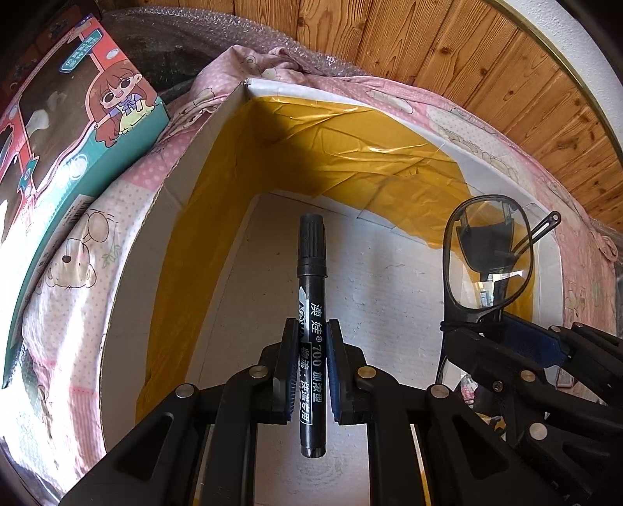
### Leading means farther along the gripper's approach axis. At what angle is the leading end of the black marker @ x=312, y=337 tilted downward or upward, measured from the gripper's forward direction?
61 degrees up

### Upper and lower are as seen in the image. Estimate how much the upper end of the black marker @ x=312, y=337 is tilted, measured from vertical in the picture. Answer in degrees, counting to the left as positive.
1

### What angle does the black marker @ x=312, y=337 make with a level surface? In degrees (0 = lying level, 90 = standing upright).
1 degree

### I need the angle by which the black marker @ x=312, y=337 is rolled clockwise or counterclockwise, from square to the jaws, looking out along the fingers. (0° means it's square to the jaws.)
1 degree CCW

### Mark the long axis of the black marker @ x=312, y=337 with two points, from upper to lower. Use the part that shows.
x=311, y=214 and x=313, y=457

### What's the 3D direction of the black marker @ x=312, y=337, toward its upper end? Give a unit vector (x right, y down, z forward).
x=-0.01, y=-0.96, z=0.29

